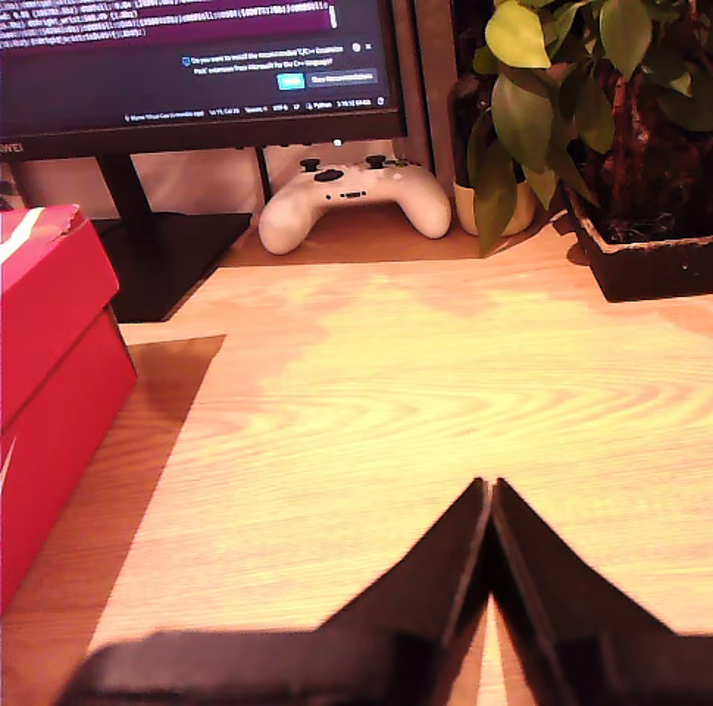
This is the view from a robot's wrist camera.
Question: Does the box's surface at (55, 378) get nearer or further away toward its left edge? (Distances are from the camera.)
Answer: Nearer

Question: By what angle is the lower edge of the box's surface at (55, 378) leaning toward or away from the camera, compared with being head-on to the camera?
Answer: 5° toward

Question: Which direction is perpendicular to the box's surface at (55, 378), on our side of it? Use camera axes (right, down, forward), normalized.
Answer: x=0.99, y=-0.05, z=-0.13

